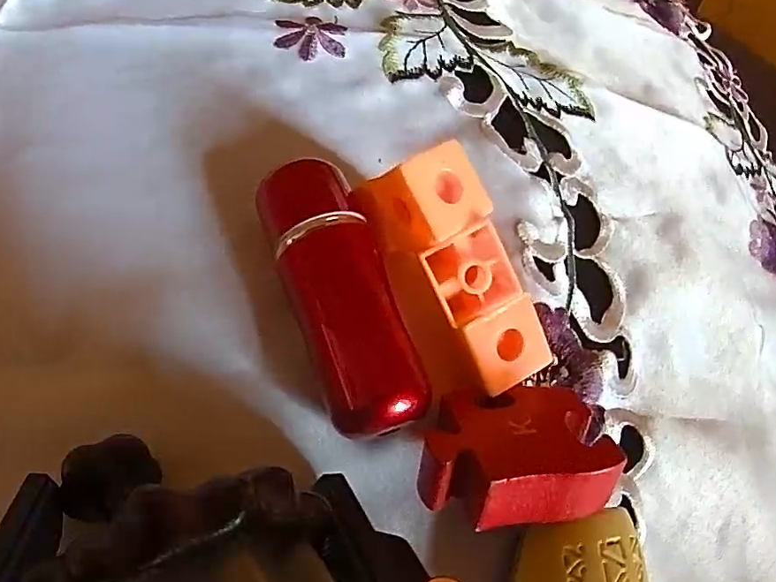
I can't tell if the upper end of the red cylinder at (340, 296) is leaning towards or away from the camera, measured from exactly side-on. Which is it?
away from the camera
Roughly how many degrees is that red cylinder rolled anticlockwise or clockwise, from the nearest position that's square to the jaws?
anticlockwise by 16 deg
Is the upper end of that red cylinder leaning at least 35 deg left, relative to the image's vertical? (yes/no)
no
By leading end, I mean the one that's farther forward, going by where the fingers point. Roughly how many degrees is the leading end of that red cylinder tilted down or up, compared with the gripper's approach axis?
up by 56 deg
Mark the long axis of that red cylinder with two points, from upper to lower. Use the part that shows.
(289, 163) and (384, 431)
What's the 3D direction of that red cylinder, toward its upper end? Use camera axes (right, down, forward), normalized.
[-0.34, -0.89, 0.29]
